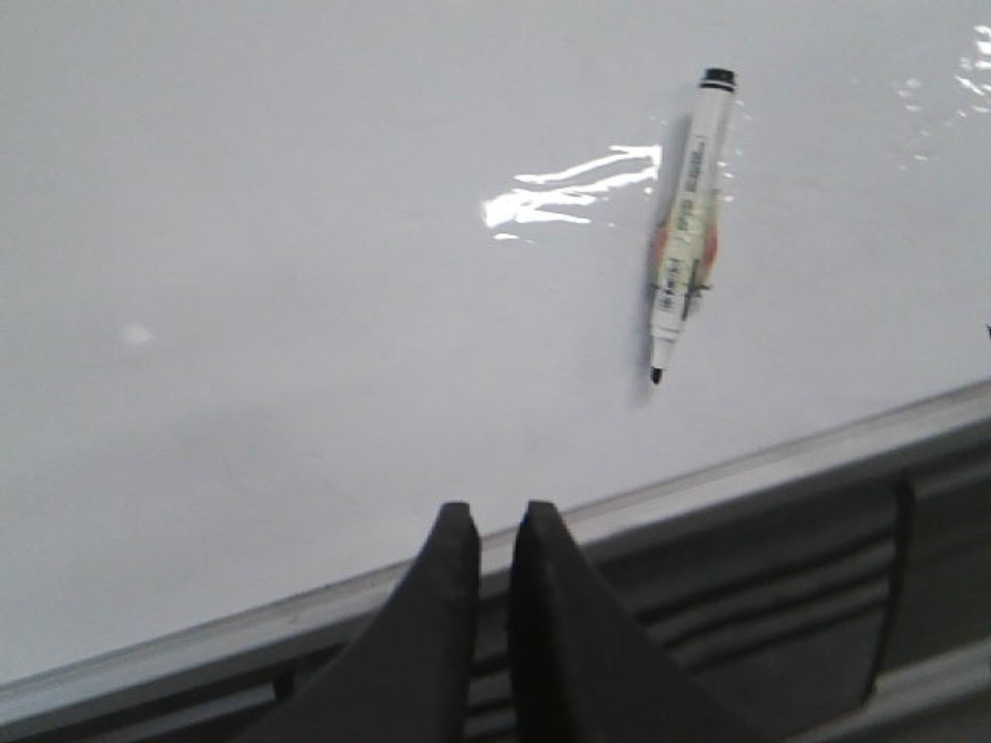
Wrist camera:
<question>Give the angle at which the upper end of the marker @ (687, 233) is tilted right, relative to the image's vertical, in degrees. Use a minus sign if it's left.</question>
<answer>11</answer>
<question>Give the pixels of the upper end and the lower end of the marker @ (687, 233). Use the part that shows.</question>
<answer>(720, 69) and (656, 383)</answer>
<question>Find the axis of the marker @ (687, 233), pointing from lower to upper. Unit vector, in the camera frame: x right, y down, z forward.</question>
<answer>x=0.18, y=-0.98, z=-0.10</answer>
